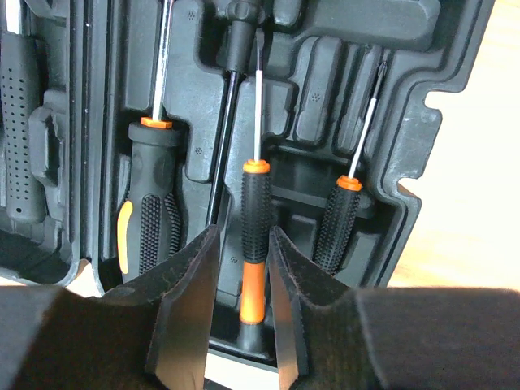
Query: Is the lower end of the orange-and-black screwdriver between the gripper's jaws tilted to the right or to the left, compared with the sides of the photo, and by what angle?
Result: to the left by 1 degree
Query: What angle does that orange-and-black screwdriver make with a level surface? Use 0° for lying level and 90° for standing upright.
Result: 3 degrees
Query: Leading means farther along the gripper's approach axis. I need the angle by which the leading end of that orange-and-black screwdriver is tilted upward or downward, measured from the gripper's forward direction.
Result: upward by 52 degrees
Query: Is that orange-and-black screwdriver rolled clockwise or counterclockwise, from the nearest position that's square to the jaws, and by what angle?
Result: clockwise by 2 degrees
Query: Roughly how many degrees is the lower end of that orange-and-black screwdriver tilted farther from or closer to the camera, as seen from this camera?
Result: farther from the camera by 14 degrees
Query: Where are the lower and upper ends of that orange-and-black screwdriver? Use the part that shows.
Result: <252, 351> and <260, 30>
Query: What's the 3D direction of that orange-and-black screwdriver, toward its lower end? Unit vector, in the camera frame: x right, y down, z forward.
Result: x=-0.03, y=0.98, z=0.21
